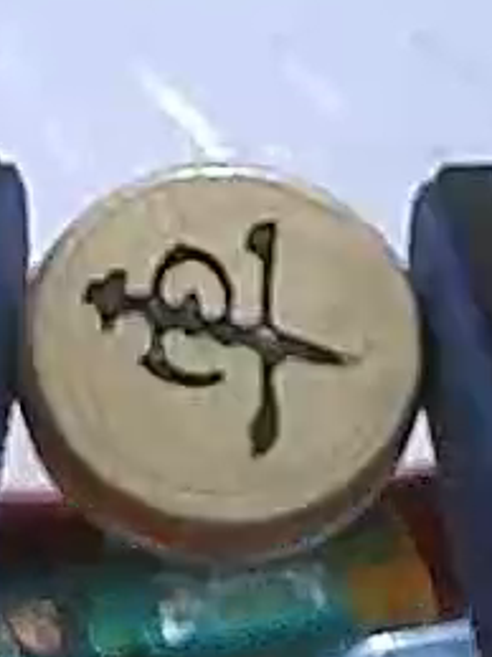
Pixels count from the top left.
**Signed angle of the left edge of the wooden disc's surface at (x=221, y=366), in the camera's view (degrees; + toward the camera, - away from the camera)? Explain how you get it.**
Normal (right, down, forward): (0.05, -0.27, -0.96)
Result: 2

